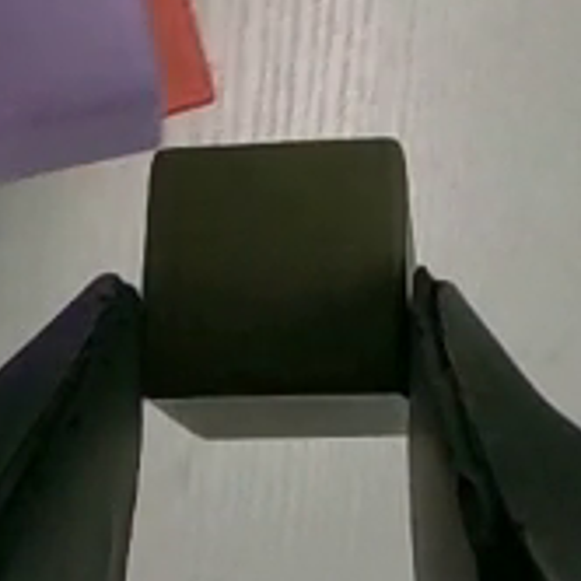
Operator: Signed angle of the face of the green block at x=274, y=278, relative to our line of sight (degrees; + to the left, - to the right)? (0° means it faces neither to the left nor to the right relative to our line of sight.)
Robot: 2
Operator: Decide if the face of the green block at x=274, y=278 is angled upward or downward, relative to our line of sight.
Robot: upward
